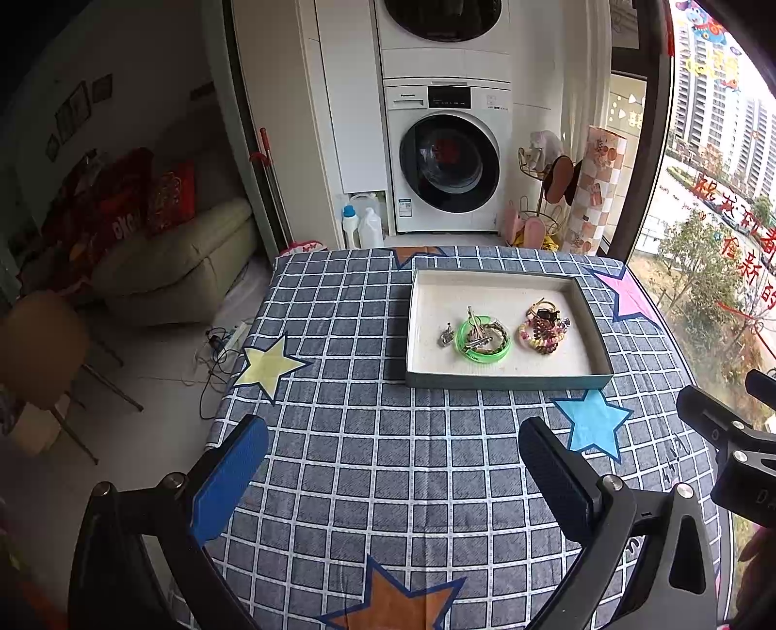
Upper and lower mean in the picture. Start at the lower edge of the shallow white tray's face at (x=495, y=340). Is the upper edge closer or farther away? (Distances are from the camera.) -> farther away
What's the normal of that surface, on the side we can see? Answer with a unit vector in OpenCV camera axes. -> [-0.09, -0.70, -0.71]
